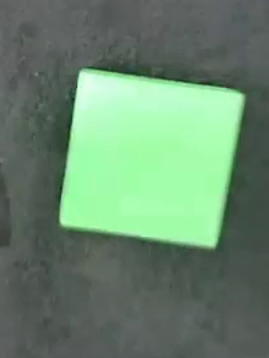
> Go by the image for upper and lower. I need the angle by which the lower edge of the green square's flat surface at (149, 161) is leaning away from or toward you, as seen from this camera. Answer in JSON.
{"direction": "away", "degrees": 13}
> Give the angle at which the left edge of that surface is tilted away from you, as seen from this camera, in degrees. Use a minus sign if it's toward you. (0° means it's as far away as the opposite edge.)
-7
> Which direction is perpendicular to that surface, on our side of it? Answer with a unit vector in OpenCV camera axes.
(0.10, 0.26, -0.96)
